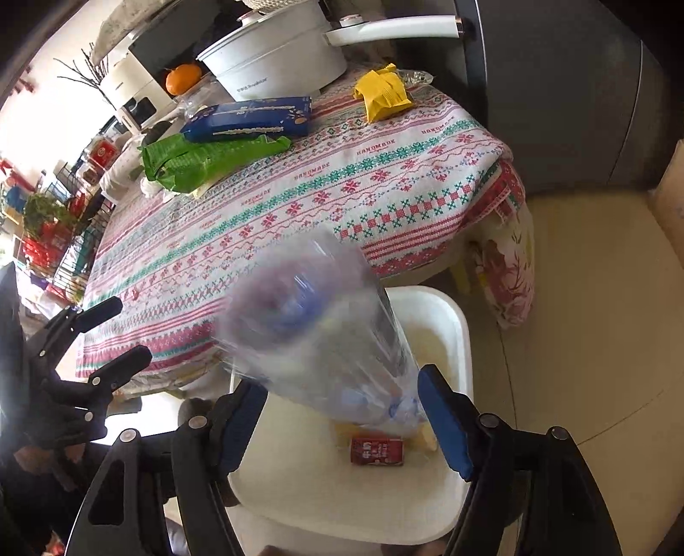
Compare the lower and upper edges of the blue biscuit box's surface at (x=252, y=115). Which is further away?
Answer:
The upper edge
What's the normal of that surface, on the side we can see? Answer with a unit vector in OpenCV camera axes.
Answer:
(0.11, -0.47, -0.88)
